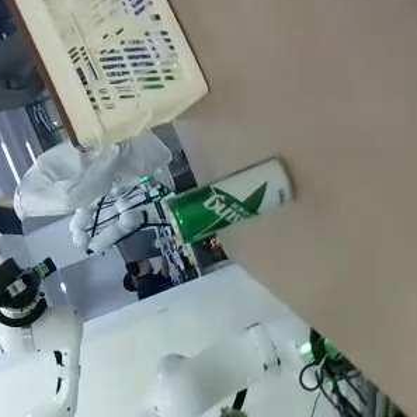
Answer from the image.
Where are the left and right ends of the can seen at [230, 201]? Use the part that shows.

[171, 228] and [289, 174]

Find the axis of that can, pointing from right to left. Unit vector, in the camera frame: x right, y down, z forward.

x=-0.90, y=0.42, z=-0.06

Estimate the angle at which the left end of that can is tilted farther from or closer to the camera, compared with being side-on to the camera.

6° closer

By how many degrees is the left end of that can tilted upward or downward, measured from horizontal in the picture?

25° down

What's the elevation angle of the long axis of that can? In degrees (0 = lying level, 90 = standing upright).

84°

